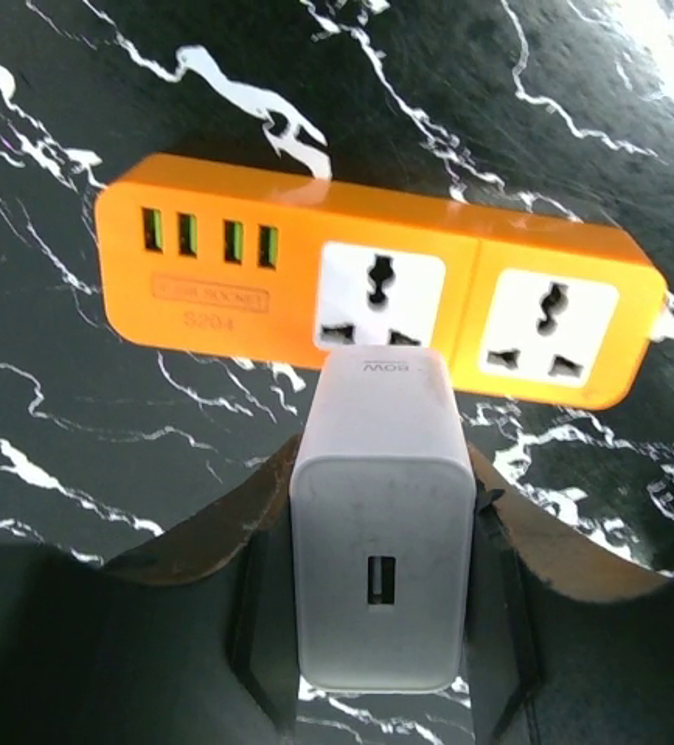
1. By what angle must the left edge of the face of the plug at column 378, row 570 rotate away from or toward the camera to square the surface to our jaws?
0°
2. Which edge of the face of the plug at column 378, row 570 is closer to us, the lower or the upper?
Upper
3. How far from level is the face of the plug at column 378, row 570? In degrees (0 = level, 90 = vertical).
14°
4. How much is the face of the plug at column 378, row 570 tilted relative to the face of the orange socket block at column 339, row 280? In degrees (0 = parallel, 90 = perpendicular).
14°
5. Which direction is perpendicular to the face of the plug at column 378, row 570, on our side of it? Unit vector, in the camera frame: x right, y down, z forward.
(-0.10, 0.30, -0.95)
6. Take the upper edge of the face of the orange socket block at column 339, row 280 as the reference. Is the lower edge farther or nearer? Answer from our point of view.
Farther
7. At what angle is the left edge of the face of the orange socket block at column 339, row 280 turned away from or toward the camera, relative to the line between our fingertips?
Away by 1°
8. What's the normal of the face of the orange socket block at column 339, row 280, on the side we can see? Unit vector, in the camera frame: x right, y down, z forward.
(-0.10, 0.52, -0.85)
